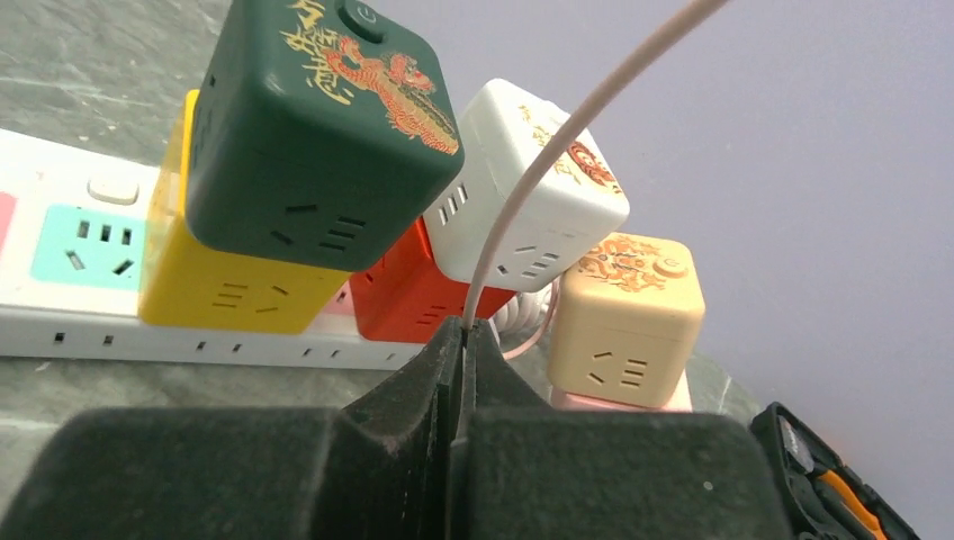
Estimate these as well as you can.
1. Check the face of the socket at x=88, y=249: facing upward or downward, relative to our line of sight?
Up
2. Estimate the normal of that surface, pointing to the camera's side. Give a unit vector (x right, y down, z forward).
(0.60, -0.57, -0.56)
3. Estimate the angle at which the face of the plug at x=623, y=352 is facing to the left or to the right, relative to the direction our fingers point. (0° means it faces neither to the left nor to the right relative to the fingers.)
Left by 11°
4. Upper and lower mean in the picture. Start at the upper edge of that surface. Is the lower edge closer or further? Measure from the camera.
Further
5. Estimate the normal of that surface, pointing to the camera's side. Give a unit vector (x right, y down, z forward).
(-0.20, 0.54, -0.82)
